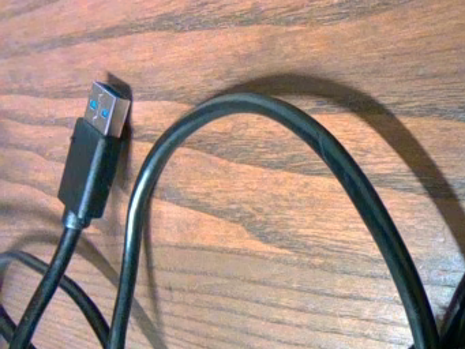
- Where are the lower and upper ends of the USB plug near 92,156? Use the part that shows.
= 76,228 and 108,85
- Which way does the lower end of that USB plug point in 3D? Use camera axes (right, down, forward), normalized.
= [-0.31, 0.83, 0.47]
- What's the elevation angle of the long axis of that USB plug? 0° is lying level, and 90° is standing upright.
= 6 degrees
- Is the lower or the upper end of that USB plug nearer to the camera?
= The upper end
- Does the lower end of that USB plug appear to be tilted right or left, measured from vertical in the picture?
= Left
